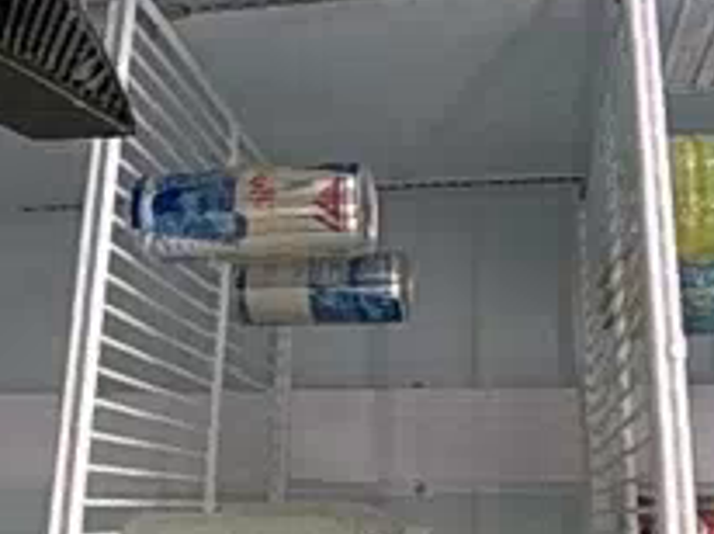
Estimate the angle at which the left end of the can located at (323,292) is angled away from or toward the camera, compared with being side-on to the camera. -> Away by 15 degrees.
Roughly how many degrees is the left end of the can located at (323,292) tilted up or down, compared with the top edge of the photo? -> Down by 4 degrees.
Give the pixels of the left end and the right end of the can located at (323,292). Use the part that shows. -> (236,297) and (409,286)
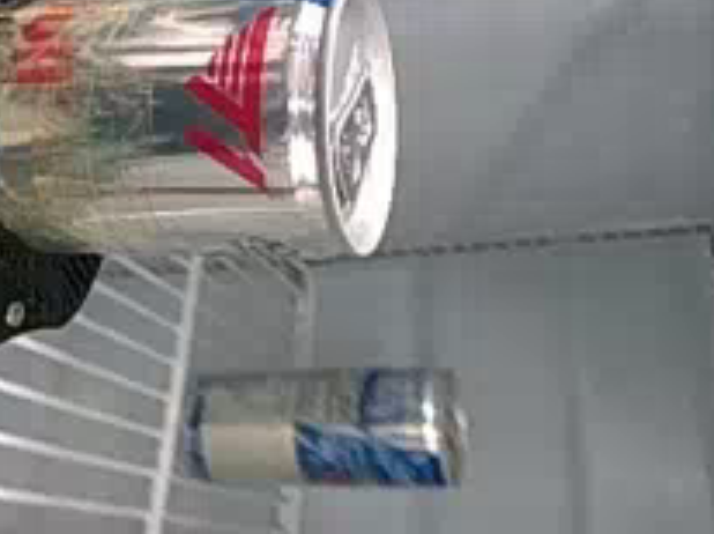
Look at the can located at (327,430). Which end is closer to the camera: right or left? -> Right.
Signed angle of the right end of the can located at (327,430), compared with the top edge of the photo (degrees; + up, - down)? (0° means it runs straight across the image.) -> -1
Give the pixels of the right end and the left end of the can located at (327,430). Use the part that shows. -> (466,431) and (186,428)
